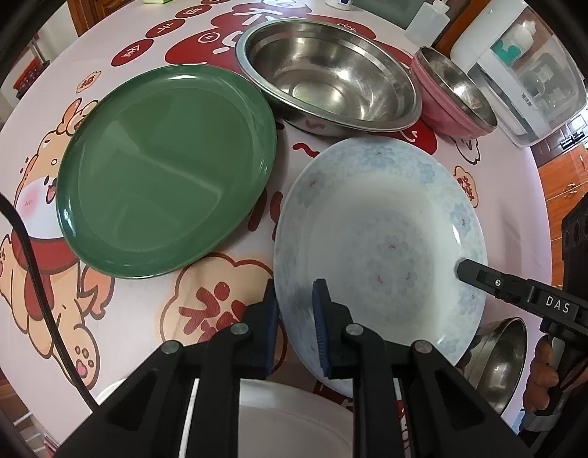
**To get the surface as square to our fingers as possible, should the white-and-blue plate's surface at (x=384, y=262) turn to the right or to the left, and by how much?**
Turn it 11 degrees left.

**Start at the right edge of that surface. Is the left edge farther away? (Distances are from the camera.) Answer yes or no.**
No.

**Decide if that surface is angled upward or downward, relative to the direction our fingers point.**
Up.

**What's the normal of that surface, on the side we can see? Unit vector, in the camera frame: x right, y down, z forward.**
x=0.18, y=-0.22, z=-0.96

